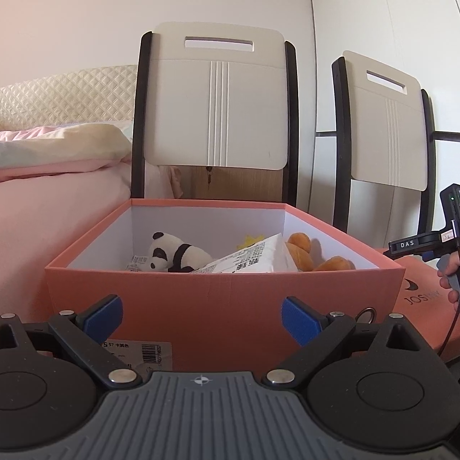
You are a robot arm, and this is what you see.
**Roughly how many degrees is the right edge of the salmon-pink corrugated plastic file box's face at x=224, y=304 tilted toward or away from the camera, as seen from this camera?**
away by 9°

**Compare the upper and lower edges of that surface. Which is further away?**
lower

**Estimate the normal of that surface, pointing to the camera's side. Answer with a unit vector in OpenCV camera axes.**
x=0.15, y=0.25, z=-0.95

